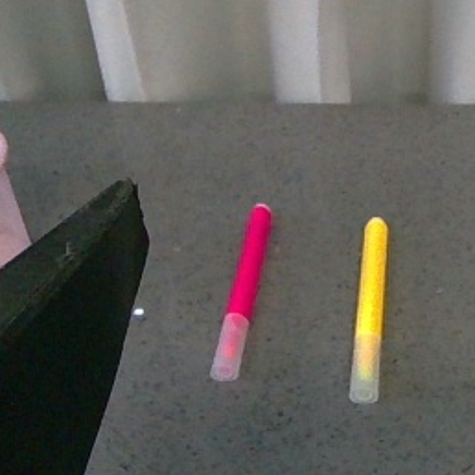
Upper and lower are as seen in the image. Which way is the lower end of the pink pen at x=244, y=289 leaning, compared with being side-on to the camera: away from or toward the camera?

Toward the camera.

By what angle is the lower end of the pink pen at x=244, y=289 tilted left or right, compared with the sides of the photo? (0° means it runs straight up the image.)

Left by 13 degrees.

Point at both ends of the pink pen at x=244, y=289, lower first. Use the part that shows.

x=223, y=381 and x=264, y=204

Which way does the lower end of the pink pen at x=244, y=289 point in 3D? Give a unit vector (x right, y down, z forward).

[-0.18, 0.72, -0.67]

